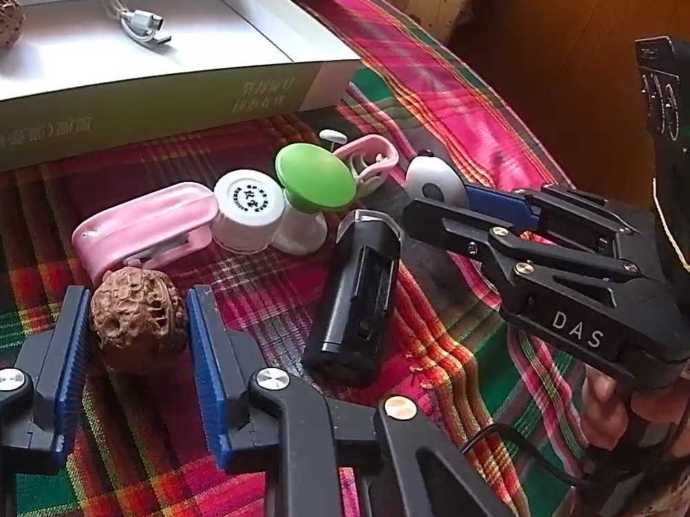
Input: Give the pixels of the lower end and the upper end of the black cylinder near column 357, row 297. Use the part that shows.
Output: column 335, row 382 and column 372, row 211
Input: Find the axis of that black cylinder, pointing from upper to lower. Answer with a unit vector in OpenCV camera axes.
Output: [-0.16, 0.76, -0.63]
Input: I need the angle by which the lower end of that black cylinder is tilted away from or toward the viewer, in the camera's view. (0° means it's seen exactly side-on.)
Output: toward the viewer by 36 deg
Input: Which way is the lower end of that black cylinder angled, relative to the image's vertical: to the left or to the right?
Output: to the left
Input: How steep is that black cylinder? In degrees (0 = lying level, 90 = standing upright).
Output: 3 deg
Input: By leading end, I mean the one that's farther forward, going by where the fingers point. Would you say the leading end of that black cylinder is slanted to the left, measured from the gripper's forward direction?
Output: no
